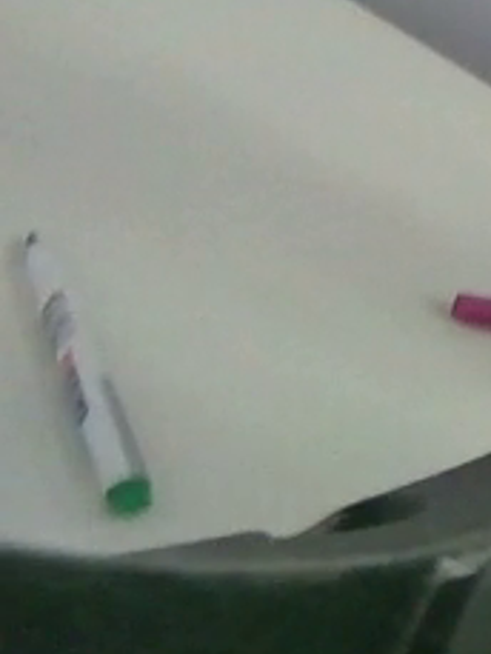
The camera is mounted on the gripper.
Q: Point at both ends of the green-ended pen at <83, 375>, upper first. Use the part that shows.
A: <26, 236> and <137, 512>
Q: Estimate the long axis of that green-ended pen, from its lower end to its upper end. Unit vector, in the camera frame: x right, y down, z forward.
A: [-0.27, -0.63, 0.73]
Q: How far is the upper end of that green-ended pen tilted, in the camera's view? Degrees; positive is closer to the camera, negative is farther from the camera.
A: -47
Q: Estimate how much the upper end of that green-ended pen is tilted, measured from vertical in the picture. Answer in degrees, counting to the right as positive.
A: -22
